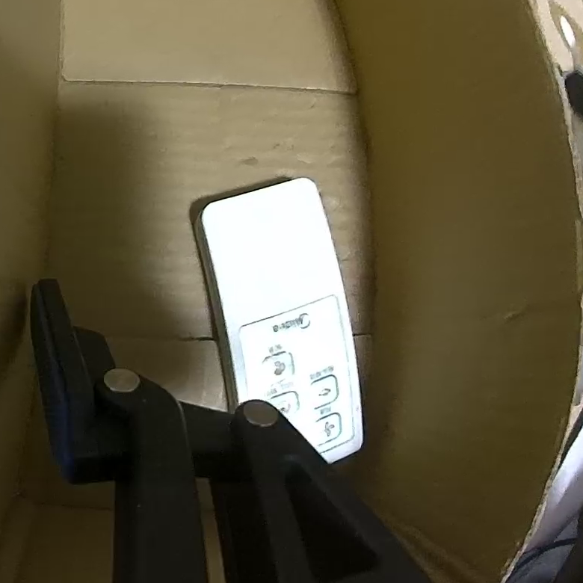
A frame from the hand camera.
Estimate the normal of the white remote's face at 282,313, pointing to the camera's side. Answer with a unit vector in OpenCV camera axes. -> x=0.37, y=-0.04, z=-0.93
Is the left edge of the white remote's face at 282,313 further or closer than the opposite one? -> closer
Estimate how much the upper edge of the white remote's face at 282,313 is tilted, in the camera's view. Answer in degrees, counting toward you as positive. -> 0
